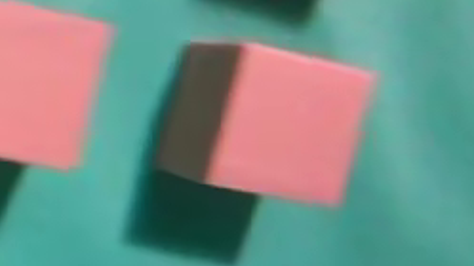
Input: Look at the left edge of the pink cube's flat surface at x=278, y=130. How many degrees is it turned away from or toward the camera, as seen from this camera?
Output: 30° toward the camera
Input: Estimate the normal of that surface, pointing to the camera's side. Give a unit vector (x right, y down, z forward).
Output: [0.46, 0.13, -0.88]
